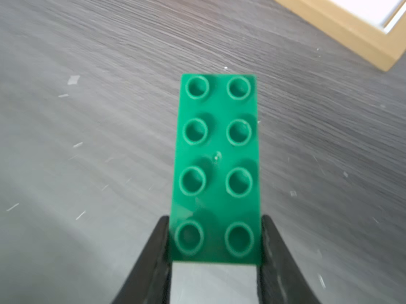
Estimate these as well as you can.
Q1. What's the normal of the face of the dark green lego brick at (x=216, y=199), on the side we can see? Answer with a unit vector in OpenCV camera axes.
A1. (-0.13, -0.01, -0.99)

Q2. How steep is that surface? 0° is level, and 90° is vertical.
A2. 10 degrees

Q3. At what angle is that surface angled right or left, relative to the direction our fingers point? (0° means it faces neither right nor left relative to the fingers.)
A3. left by 5 degrees

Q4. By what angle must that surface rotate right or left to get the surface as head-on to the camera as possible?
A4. turn it right by 4 degrees

